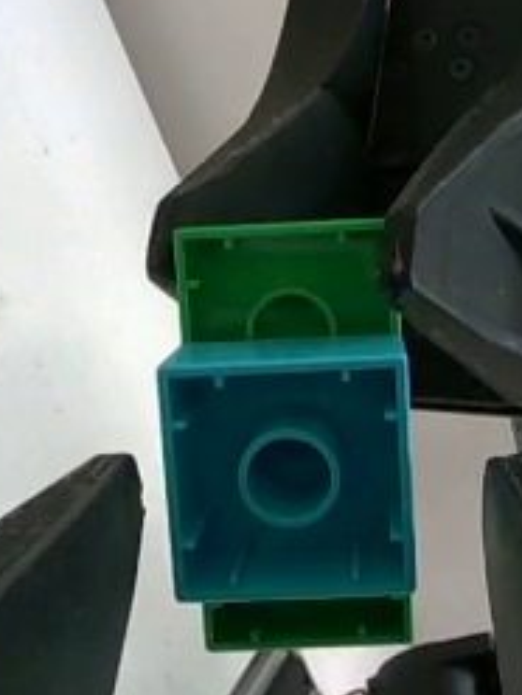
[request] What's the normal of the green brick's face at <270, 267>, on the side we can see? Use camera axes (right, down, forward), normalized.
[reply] x=-0.07, y=0.28, z=-0.96
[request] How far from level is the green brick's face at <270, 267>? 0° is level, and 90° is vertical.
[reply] 80 degrees
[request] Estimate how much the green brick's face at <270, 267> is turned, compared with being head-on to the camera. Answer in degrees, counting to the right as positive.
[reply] -3
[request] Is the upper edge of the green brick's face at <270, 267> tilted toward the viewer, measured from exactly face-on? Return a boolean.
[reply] true
